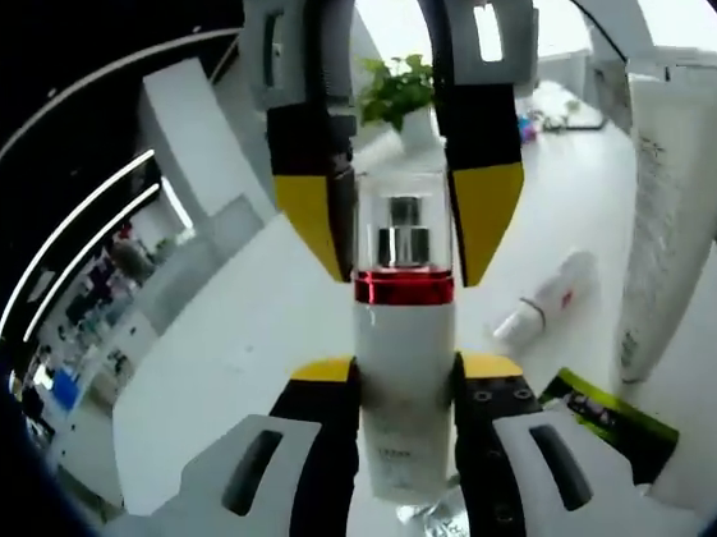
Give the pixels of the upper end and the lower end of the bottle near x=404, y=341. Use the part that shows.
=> x=402, y=172 and x=405, y=504
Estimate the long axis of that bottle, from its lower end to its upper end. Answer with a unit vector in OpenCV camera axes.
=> x=-0.01, y=-1.00, z=-0.05
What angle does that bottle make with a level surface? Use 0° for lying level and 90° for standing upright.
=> 50 degrees
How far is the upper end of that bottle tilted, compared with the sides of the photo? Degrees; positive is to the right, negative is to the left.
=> 0
